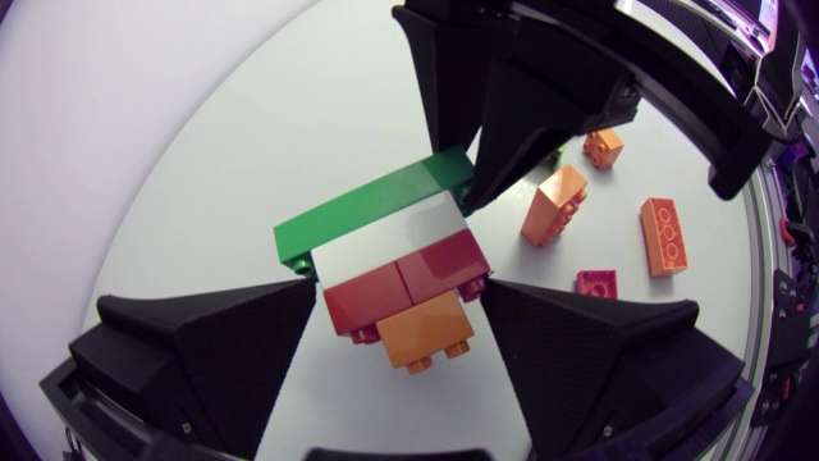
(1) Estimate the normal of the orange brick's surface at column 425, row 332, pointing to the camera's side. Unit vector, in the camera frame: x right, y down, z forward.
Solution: [-0.13, -0.37, -0.92]
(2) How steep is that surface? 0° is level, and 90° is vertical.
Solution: 3°
